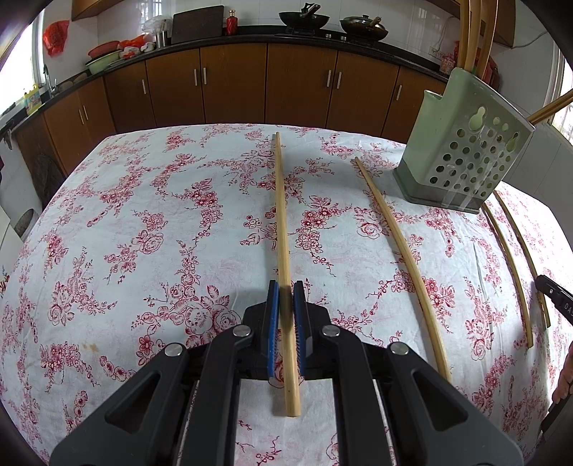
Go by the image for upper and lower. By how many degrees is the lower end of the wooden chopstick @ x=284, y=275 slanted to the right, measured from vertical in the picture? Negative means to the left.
3
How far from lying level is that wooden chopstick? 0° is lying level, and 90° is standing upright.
0 degrees
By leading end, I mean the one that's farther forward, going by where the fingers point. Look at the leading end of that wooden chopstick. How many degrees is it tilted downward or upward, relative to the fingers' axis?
up by 37 degrees
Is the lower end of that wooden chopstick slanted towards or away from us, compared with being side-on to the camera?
towards
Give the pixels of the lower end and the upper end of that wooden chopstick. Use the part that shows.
x=293, y=416 and x=277, y=131
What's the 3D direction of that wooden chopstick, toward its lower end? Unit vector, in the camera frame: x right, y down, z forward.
(0.05, 0.79, -0.61)
